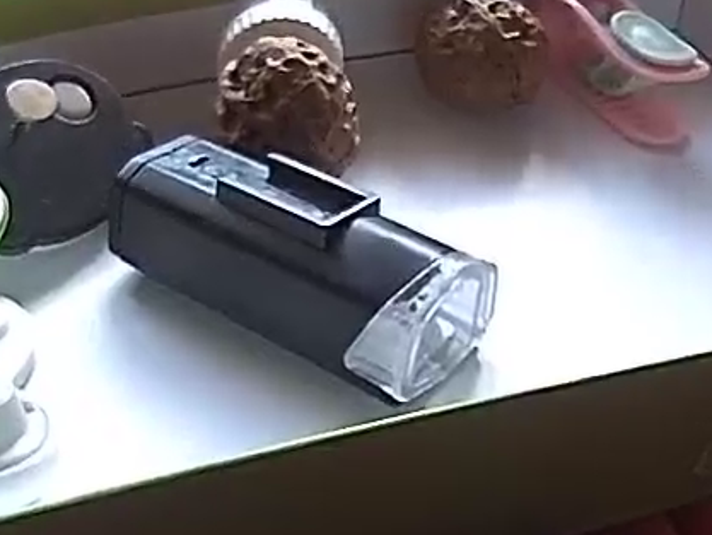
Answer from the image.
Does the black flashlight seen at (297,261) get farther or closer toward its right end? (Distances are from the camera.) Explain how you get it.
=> Ends: right (478,349); left (115,176)
Axis, left to right (right, down, forward): (0.81, 0.39, -0.45)
Result: closer
